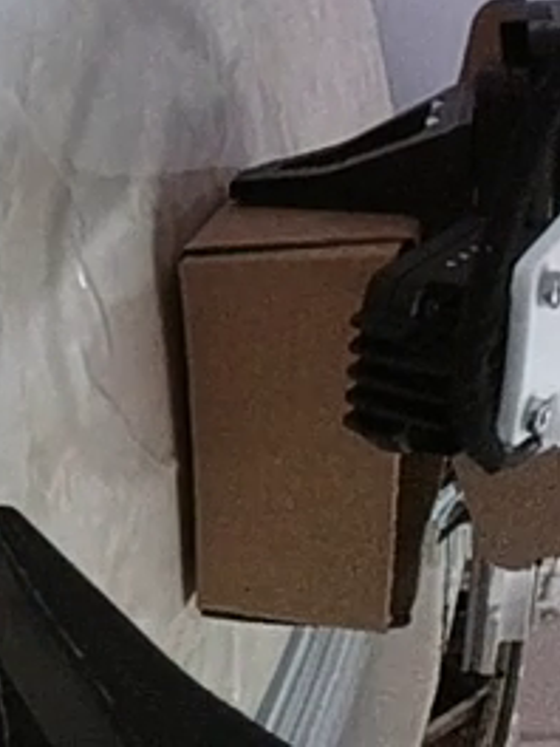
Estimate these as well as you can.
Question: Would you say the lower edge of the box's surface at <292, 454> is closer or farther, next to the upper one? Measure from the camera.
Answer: farther

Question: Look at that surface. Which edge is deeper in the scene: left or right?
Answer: left

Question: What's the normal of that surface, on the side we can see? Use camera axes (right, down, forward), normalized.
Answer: [-0.30, 0.40, -0.87]

